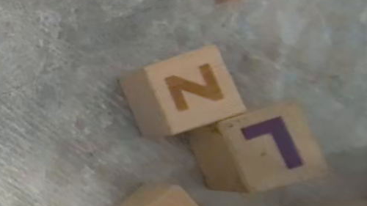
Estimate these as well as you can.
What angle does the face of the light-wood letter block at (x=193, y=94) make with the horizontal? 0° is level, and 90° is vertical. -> 1°.
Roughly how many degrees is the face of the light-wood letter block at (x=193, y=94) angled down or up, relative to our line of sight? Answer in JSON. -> {"direction": "up", "degrees": 8}
